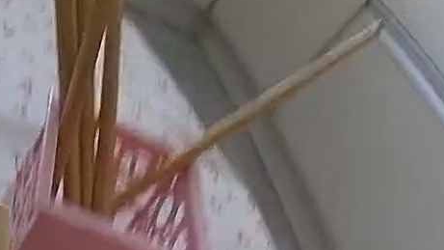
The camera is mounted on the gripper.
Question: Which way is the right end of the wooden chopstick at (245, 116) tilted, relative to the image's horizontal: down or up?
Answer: up

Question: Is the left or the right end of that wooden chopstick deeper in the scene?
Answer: the right end

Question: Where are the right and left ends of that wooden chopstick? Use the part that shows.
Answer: (380, 25) and (106, 209)

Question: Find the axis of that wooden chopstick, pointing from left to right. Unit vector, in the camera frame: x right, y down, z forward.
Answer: x=0.82, y=-0.55, z=0.14

